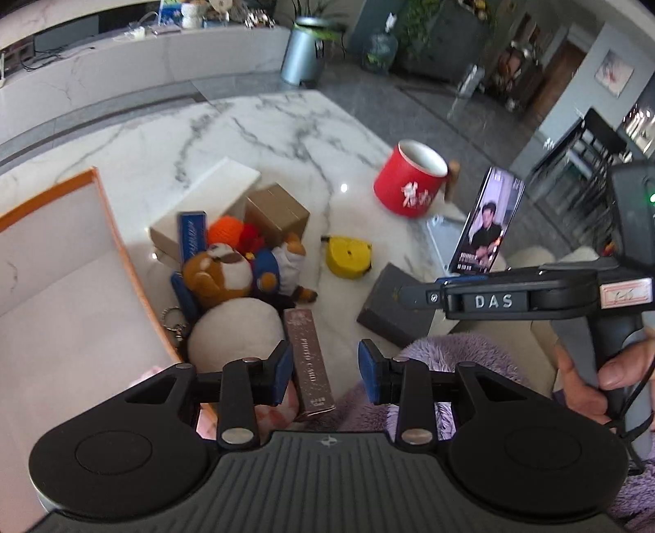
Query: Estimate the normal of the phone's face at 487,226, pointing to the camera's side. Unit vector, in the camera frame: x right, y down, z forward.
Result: (0.16, 0.50, -0.85)
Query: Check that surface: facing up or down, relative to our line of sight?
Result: down
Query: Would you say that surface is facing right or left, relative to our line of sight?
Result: right
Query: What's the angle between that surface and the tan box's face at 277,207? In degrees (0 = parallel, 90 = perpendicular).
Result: 65°
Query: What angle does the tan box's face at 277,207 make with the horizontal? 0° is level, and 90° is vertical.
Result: 0°
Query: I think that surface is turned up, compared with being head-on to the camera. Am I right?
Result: yes
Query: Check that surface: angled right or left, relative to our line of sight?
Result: right
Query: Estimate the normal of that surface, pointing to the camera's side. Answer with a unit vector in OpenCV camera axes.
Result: (0.28, -0.57, -0.77)
